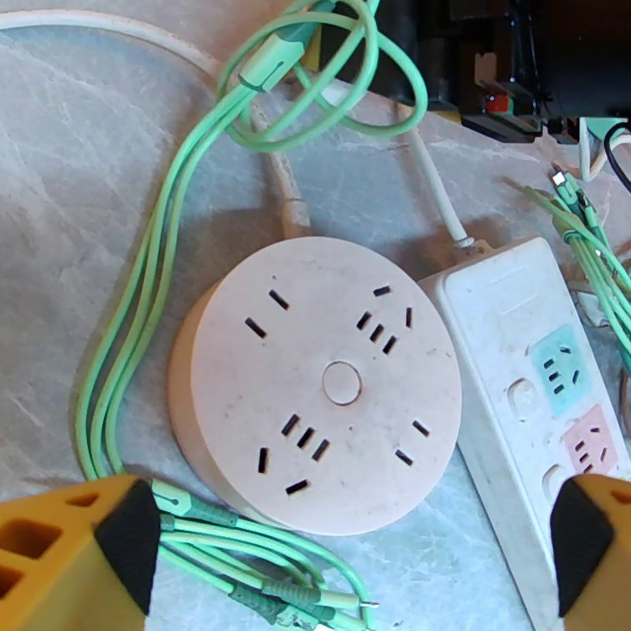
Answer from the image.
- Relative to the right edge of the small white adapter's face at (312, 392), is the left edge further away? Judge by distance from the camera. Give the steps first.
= Normal (right, down, forward): (0.47, -0.23, -0.85)
Result: nope
